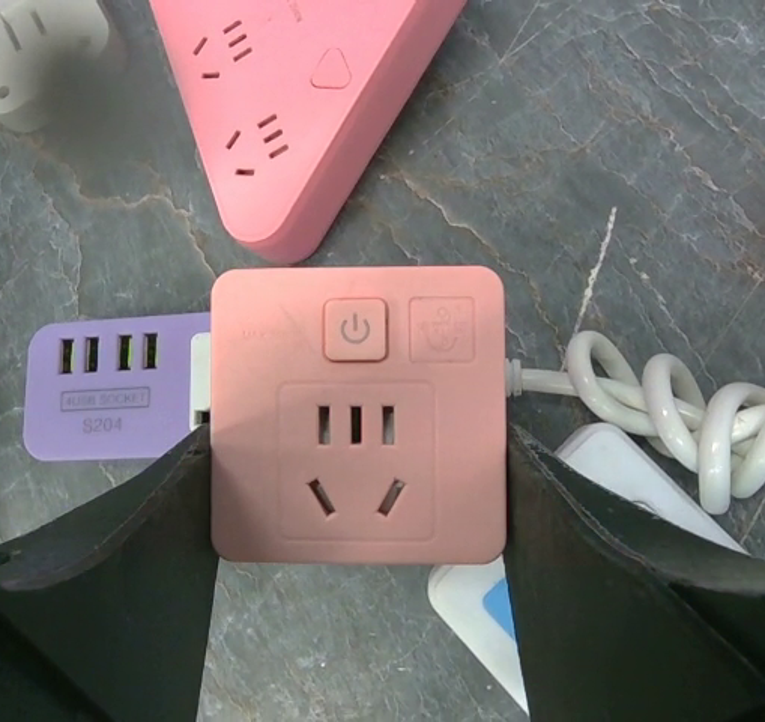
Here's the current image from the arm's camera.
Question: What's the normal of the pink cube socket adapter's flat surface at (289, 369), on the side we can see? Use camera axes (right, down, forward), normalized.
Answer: [-0.02, -0.07, -1.00]

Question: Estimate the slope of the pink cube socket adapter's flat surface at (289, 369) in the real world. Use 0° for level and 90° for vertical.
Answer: 9 degrees

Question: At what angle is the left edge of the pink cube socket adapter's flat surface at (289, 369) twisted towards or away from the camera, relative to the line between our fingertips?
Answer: 2 degrees away

